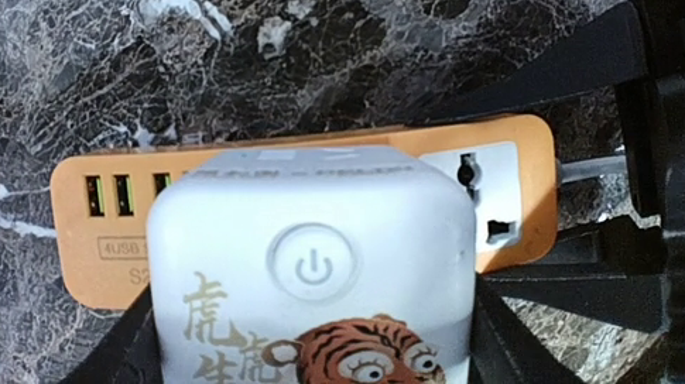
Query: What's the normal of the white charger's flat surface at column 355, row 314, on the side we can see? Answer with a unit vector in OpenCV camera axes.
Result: x=0.09, y=0.19, z=-0.98
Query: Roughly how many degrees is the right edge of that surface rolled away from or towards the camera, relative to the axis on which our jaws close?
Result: Away by 2 degrees.
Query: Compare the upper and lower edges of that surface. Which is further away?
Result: Lower.
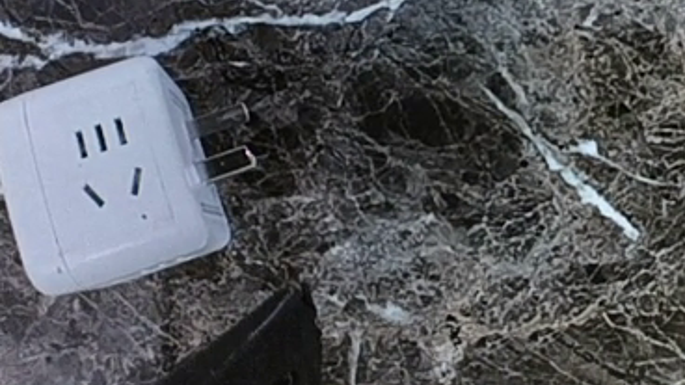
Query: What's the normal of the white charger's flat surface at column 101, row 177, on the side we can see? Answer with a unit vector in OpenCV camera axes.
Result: x=0.05, y=-0.06, z=-1.00
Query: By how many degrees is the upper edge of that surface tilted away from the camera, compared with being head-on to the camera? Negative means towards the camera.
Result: 5
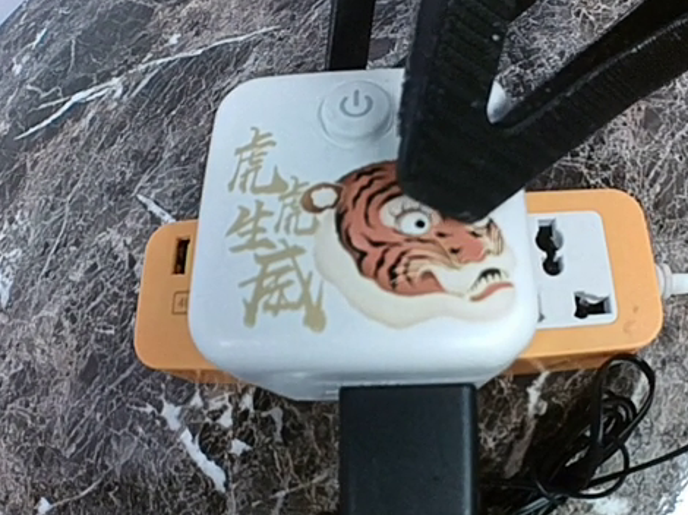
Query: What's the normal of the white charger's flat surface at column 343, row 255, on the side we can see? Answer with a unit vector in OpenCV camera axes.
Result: x=-0.12, y=-0.35, z=-0.93
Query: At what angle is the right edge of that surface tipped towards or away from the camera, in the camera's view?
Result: Towards by 8 degrees.
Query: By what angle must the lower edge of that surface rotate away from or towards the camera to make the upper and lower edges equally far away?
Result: Turn it away from the camera by 21 degrees.
